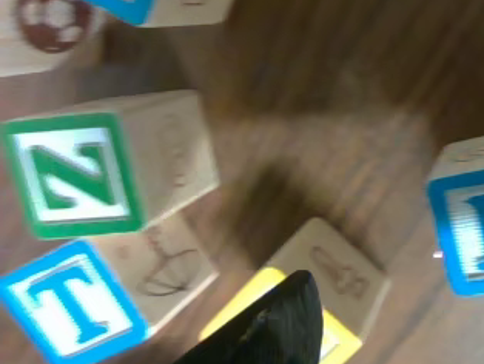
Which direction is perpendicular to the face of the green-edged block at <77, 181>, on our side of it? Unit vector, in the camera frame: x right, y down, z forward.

x=-0.46, y=0.30, z=-0.84

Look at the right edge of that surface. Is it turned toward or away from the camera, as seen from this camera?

toward

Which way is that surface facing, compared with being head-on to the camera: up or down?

down

